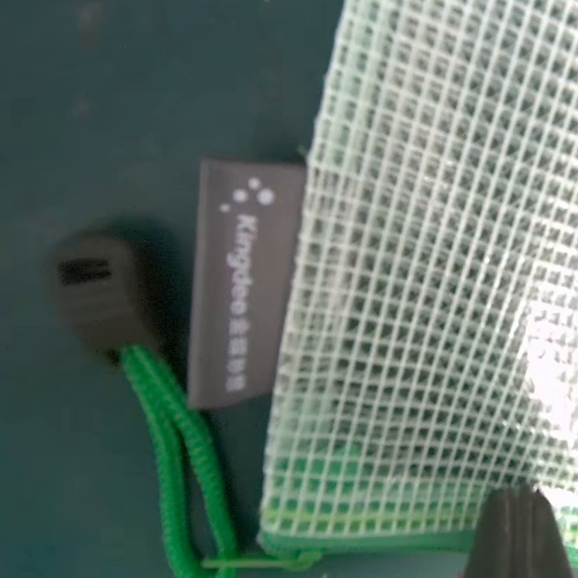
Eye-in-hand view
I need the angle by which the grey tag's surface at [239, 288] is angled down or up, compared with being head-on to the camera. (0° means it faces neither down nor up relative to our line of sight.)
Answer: down by 19°
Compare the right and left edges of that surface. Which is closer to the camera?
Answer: the right edge
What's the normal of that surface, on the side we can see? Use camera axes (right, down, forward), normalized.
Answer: (-0.08, 0.32, -0.94)
